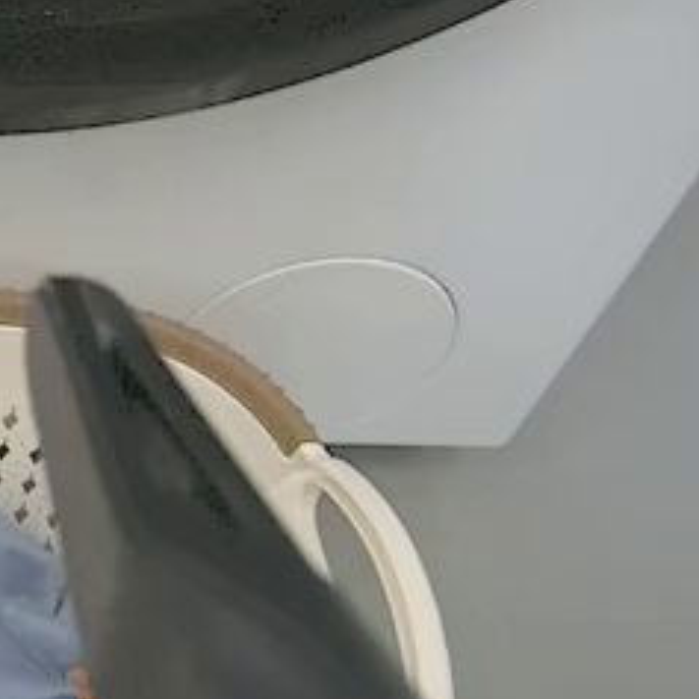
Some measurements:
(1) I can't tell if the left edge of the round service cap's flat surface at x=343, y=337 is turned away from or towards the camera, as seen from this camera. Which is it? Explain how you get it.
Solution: Normal (right, down, forward): [0.27, 0.79, -0.55]
Result: Towards
